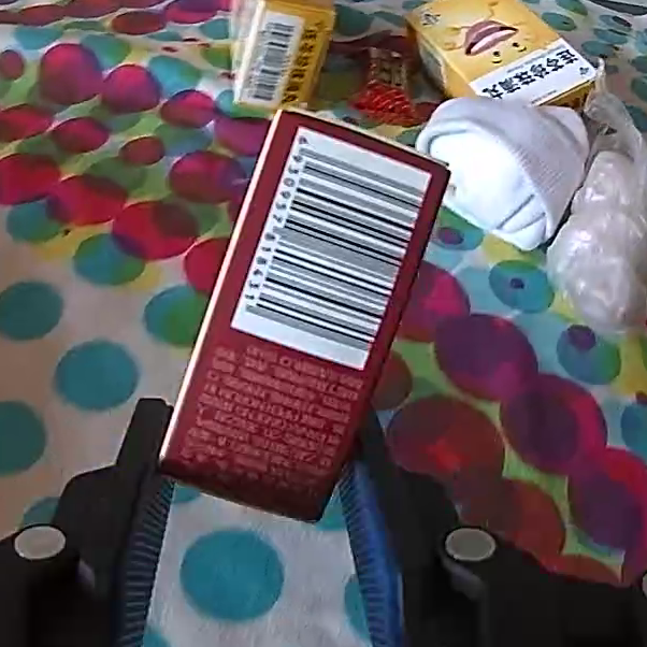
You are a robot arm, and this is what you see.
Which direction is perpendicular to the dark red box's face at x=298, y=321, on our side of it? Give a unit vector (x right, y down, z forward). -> (0.05, 0.19, -0.98)
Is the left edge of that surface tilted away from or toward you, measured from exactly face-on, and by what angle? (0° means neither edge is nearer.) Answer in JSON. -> {"direction": "toward", "degrees": 1}
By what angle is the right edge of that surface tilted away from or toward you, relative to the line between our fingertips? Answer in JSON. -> {"direction": "toward", "degrees": 4}
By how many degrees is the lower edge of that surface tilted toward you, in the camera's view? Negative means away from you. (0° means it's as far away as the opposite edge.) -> -11
